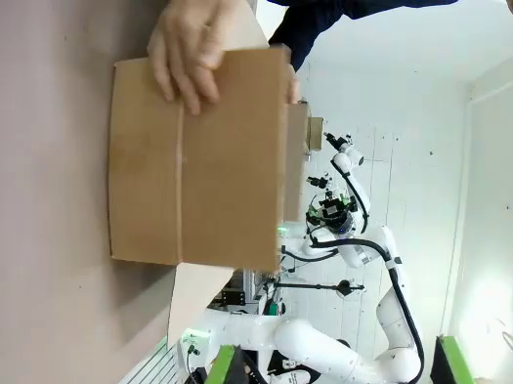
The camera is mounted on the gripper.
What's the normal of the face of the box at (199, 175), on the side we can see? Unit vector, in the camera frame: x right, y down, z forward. (-0.23, 0.11, -0.97)
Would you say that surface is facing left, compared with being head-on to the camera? yes
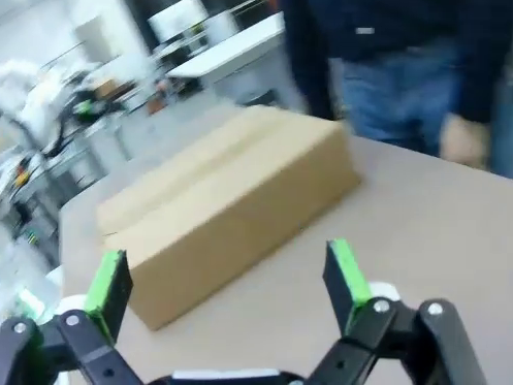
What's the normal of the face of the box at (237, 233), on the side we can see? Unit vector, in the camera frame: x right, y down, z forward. (0.49, 0.32, -0.81)
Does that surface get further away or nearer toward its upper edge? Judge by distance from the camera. nearer
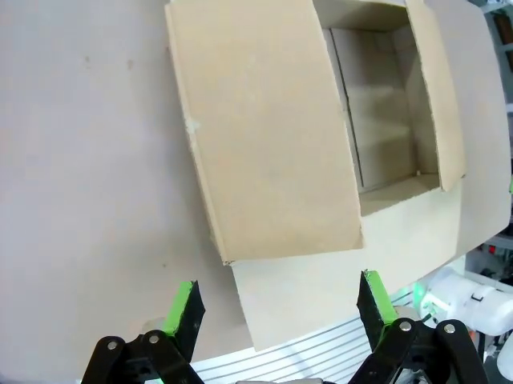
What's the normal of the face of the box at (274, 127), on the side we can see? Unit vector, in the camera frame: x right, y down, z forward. (-0.30, 0.22, -0.93)
